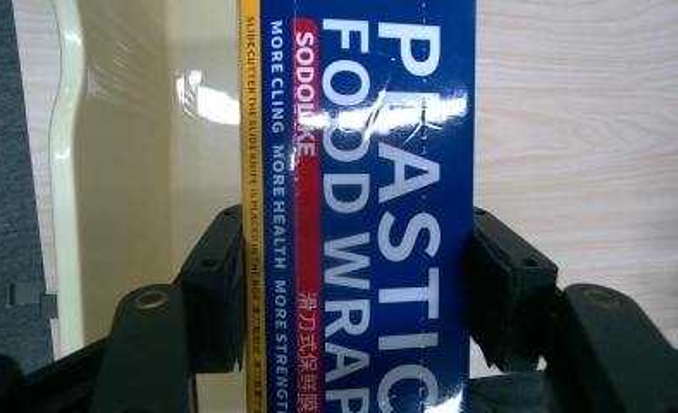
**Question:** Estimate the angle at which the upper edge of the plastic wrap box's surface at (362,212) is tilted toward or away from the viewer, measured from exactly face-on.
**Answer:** toward by 4 degrees

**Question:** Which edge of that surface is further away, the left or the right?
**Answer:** right

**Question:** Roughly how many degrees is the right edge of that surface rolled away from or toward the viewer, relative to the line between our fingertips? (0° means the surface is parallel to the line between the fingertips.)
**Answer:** away by 7 degrees

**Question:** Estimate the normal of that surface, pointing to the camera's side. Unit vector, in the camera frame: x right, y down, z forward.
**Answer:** [0.18, 0.04, -0.98]

